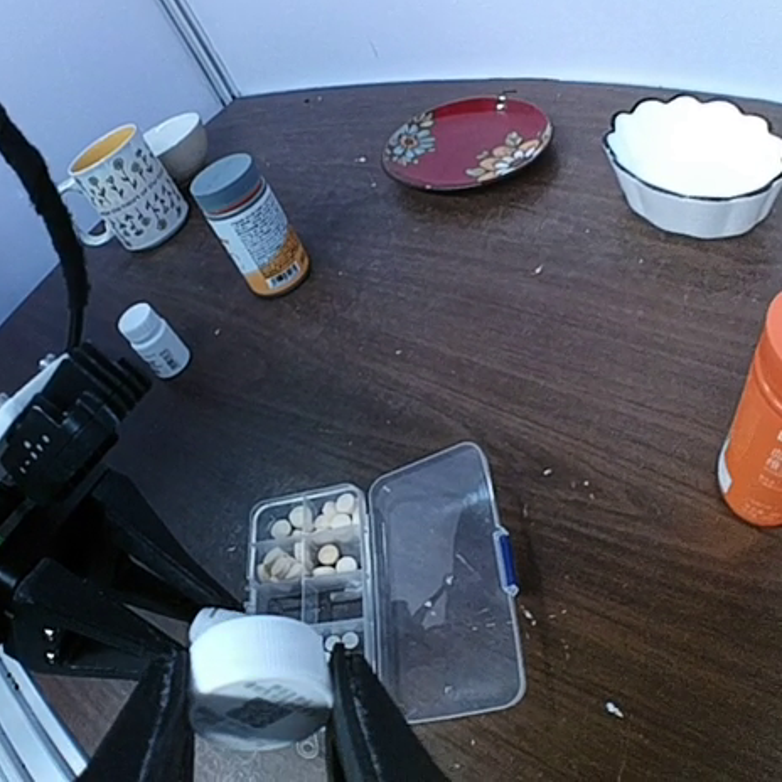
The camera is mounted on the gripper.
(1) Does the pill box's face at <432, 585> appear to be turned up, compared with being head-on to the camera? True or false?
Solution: True
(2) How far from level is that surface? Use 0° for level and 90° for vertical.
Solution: 1 degree
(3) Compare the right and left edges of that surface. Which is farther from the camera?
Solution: The left edge
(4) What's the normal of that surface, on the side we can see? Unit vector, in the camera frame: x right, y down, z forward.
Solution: (-0.25, -0.59, -0.77)
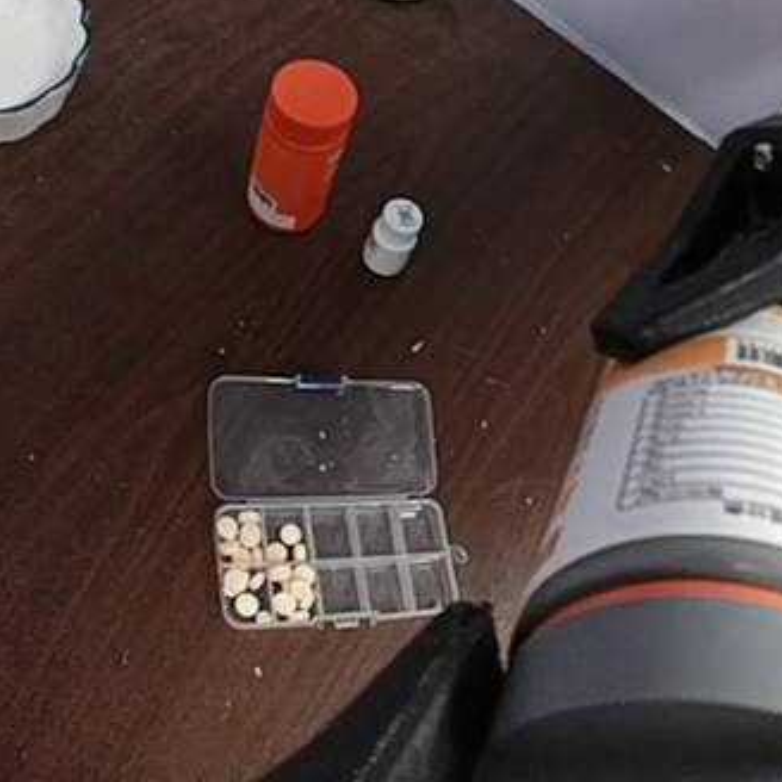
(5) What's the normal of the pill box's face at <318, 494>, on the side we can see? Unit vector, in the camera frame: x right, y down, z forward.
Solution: (0.19, -0.48, -0.85)
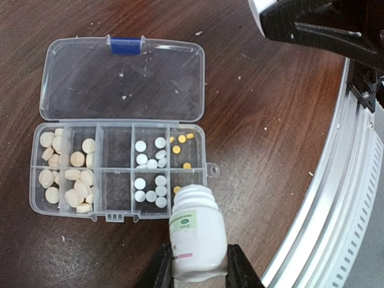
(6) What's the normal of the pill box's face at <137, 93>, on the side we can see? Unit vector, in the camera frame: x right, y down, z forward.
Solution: (0.21, -0.25, -0.94)
